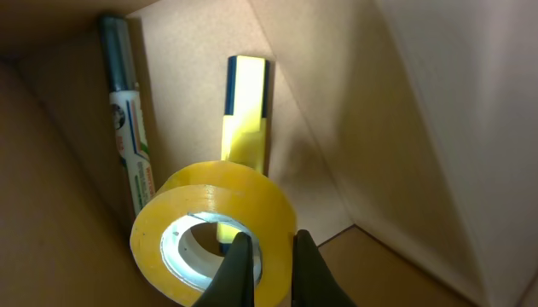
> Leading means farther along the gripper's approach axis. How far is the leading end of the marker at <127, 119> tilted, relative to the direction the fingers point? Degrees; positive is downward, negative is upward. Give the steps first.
Ends: upper <109, 15>; lower <145, 212>
Axis, lower to upper (right, down, forward): x=-0.12, y=-0.98, z=-0.13
Fingers: x=0.01, y=-0.42, z=0.91
Result: -73
